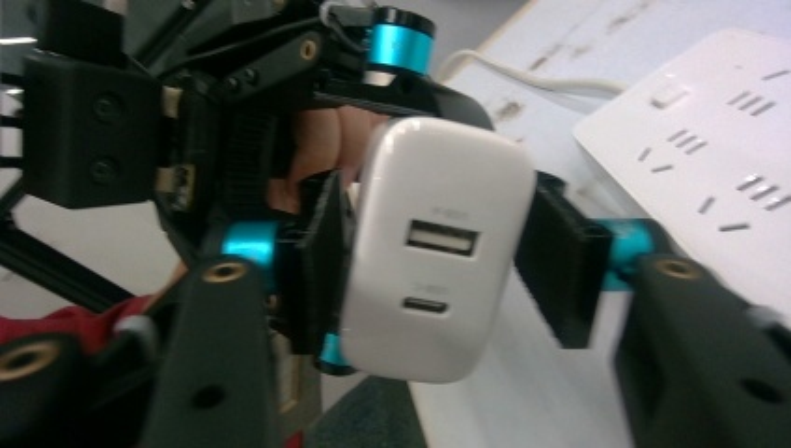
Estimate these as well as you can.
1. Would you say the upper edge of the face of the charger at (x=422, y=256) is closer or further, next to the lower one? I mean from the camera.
Closer
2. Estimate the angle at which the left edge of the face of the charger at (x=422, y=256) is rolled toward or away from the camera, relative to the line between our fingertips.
Toward by 1°
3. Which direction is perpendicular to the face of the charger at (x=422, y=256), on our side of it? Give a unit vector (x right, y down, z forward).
x=0.03, y=0.18, z=-0.98
